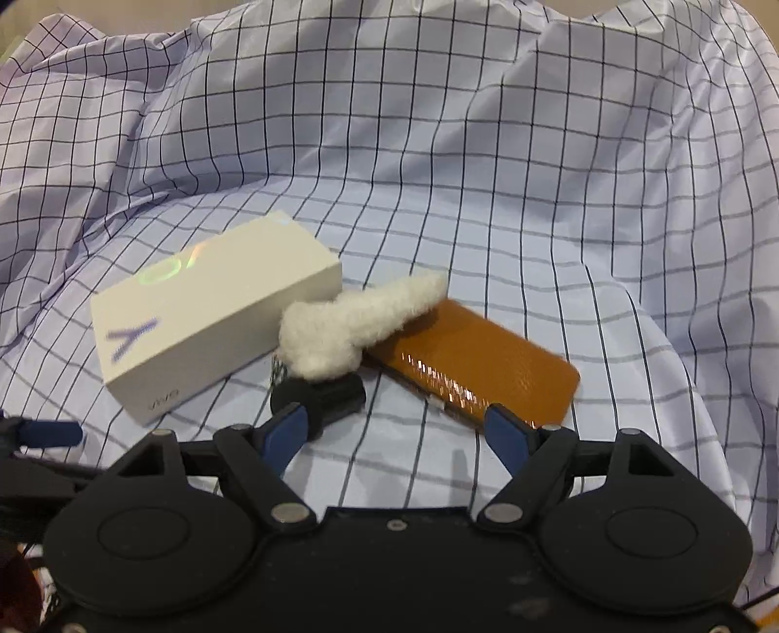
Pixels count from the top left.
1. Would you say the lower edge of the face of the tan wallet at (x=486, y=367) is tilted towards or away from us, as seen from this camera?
Towards
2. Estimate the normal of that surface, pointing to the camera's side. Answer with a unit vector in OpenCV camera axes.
[0.03, -0.67, -0.75]
